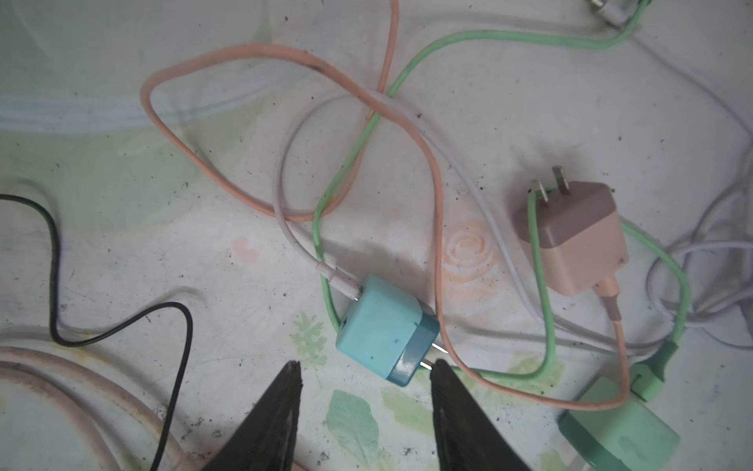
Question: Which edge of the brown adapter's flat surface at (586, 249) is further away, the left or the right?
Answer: right

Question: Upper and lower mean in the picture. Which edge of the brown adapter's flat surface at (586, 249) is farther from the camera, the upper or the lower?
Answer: lower

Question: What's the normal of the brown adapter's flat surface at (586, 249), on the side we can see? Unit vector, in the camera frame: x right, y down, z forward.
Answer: x=0.13, y=0.25, z=-0.96

